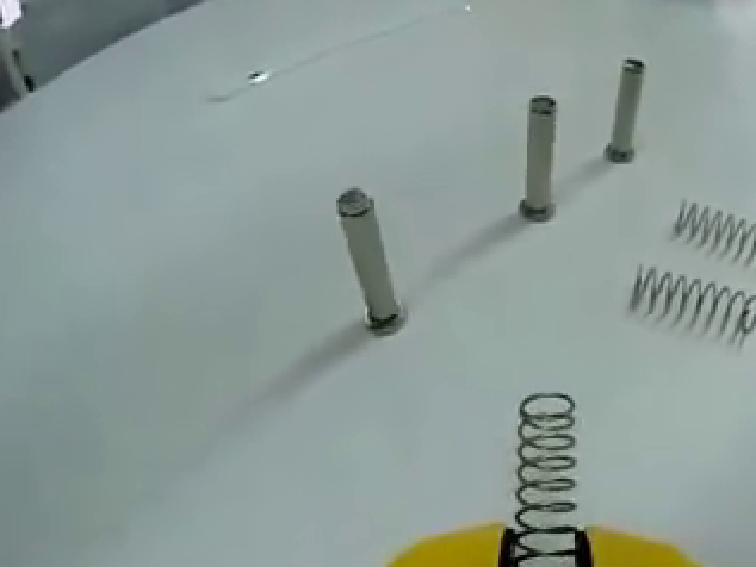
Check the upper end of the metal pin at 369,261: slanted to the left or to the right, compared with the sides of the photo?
To the left.
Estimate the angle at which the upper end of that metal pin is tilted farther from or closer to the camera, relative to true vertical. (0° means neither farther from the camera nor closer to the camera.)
0 degrees.
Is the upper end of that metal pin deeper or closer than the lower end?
Closer.
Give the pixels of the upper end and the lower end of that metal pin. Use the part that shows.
351,189 and 390,333
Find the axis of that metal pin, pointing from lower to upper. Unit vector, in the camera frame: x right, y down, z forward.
x=-0.19, y=-0.69, z=-0.70
